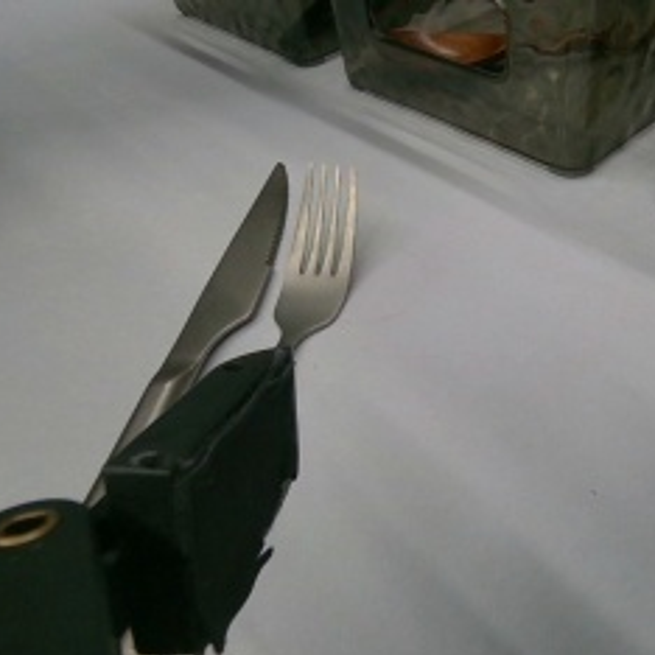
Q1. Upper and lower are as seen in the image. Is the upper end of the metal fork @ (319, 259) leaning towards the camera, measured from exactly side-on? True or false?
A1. false

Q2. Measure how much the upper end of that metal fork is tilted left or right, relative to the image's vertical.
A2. 11 degrees right

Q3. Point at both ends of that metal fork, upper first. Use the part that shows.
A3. (337, 166) and (301, 350)

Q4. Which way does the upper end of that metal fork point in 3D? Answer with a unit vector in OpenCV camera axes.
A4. [0.12, -0.72, 0.69]

